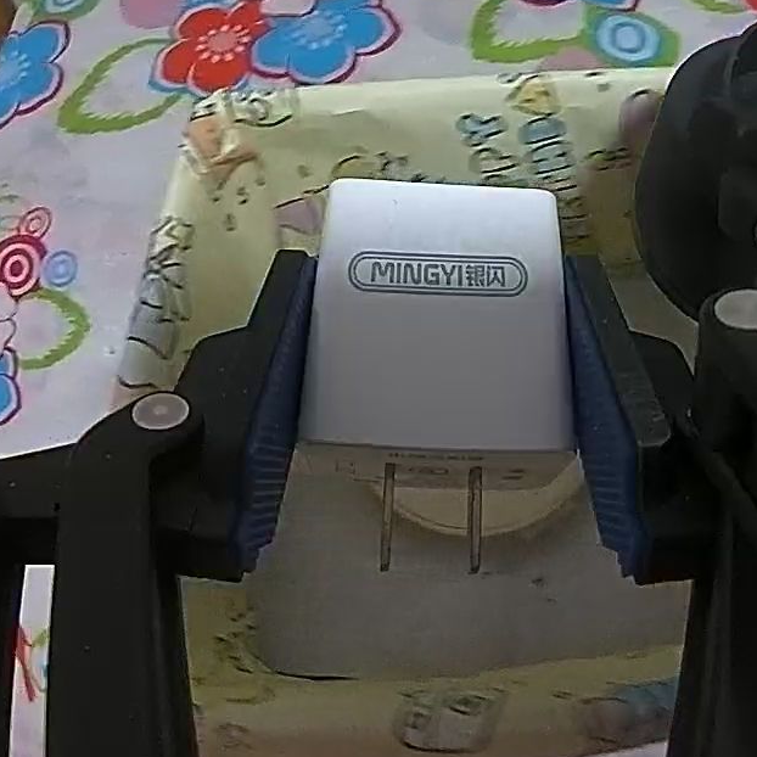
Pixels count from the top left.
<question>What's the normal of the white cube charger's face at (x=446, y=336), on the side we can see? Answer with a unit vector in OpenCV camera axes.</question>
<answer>[0.00, -0.29, -0.96]</answer>
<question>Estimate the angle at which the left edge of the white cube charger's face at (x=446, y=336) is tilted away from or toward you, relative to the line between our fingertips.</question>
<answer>2° toward me</answer>
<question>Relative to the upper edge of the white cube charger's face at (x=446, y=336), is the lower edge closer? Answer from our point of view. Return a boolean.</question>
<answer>true</answer>
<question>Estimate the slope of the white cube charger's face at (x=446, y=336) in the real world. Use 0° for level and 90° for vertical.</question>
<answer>9°</answer>
